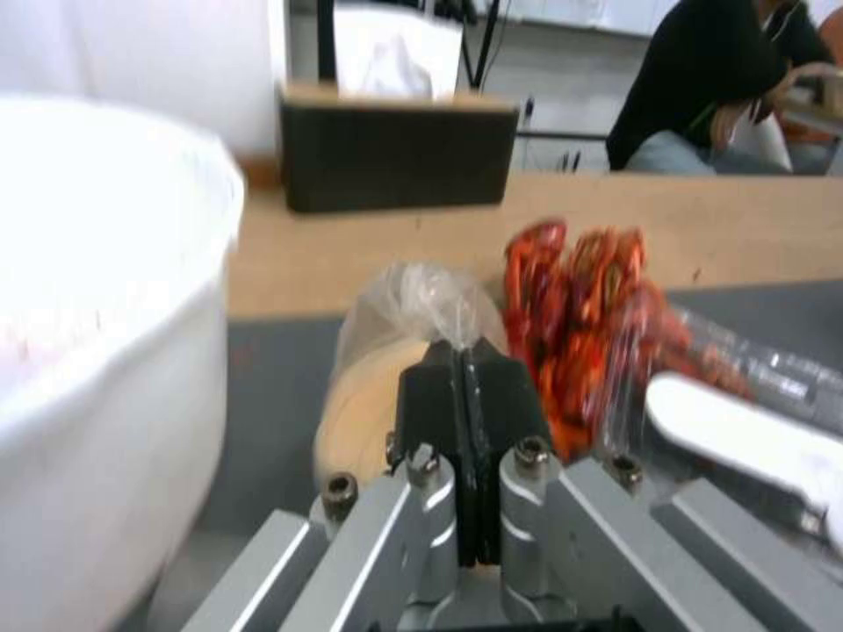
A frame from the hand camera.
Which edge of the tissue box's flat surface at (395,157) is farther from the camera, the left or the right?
right
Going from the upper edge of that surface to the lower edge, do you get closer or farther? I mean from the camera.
farther
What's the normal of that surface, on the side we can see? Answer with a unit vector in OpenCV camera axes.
x=0.34, y=0.55, z=-0.76
